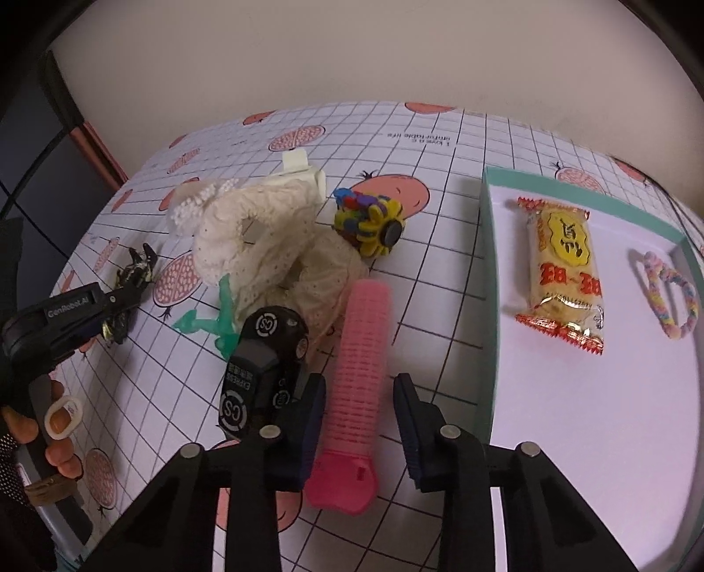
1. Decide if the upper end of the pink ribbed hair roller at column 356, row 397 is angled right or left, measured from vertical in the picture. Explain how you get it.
Ends: upper column 374, row 279; lower column 336, row 512
Result: right
